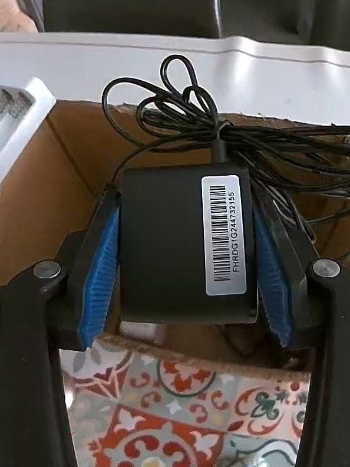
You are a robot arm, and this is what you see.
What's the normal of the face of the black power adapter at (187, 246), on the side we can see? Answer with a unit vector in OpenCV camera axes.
x=-0.10, y=-0.15, z=-0.98
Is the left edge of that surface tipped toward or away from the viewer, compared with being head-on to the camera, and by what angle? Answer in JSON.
{"direction": "away", "degrees": 4}
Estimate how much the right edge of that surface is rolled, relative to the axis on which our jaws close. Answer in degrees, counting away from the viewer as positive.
-4
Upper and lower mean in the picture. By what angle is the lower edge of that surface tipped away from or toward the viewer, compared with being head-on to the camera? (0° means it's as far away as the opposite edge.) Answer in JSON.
{"direction": "toward", "degrees": 7}
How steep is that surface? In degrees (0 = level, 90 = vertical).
16°.
